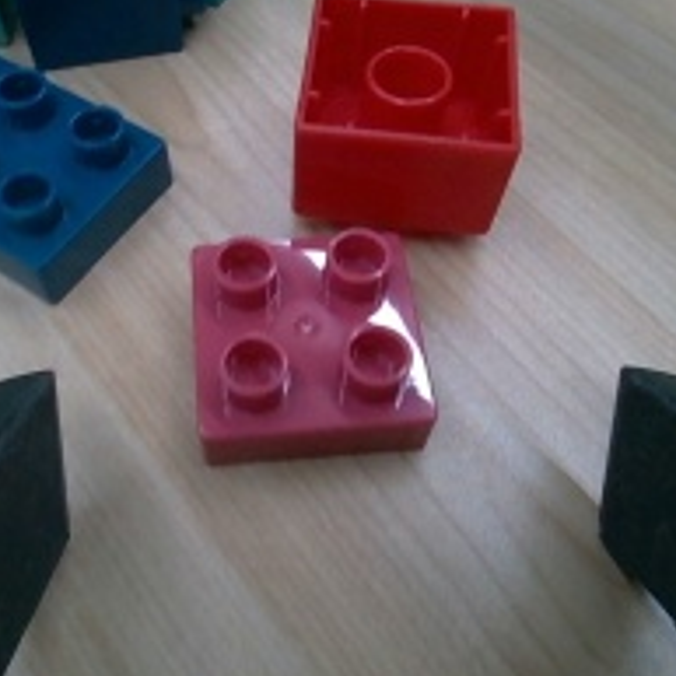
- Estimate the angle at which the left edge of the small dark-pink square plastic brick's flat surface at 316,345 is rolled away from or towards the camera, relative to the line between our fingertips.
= Away by 1 degree.
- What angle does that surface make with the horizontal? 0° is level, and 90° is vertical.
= 2 degrees.
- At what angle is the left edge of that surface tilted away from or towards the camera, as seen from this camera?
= Towards by 3 degrees.
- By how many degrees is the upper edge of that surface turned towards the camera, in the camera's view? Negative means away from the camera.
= -28
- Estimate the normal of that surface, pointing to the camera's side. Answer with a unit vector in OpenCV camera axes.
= x=0.07, y=-0.48, z=-0.87
